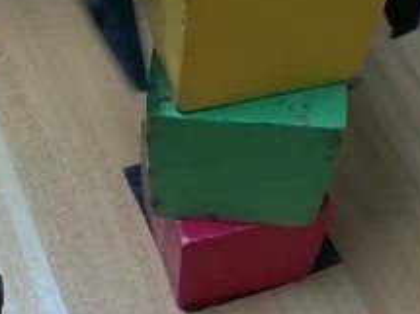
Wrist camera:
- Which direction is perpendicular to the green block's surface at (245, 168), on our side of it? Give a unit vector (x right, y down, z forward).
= [-0.02, 0.83, -0.56]
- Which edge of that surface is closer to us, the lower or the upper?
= Upper
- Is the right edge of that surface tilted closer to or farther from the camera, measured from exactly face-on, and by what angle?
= 0 degrees
